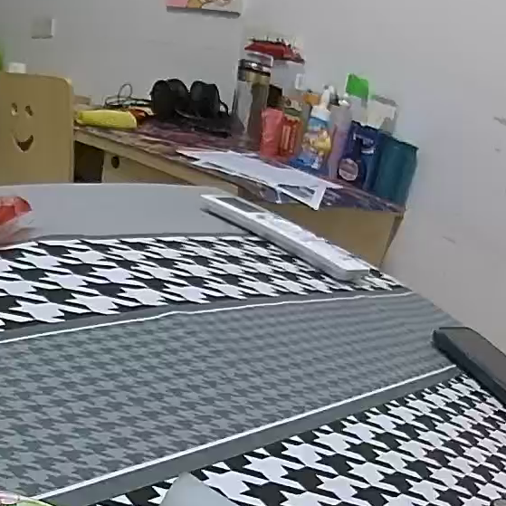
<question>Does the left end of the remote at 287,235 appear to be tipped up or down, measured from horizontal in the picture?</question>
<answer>up</answer>
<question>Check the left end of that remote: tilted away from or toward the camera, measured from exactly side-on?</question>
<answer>away</answer>
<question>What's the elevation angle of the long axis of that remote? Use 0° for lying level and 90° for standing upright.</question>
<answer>0°</answer>
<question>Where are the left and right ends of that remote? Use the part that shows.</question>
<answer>202,195 and 368,281</answer>
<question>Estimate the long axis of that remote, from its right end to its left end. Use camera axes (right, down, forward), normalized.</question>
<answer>(-0.73, -0.38, 0.56)</answer>
